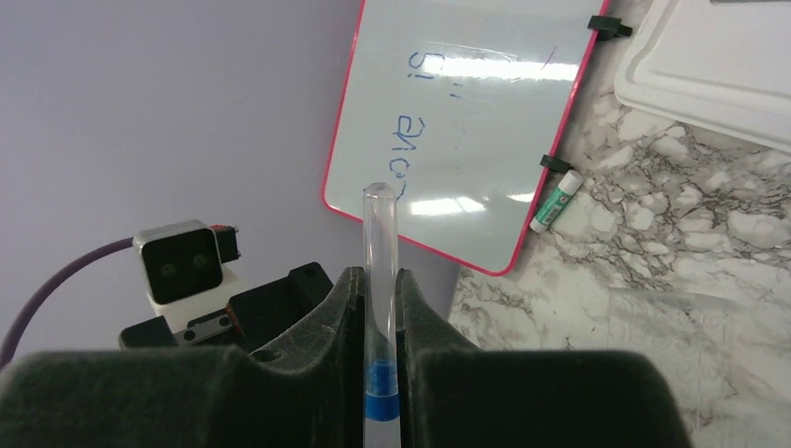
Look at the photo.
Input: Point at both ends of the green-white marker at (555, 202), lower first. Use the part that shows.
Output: (534, 231) and (578, 172)
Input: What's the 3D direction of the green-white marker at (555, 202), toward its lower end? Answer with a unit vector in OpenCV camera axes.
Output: x=-0.35, y=0.74, z=0.57
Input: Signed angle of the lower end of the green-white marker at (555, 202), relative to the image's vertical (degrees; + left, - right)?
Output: 37
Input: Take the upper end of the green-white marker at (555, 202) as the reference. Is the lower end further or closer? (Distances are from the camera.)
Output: further
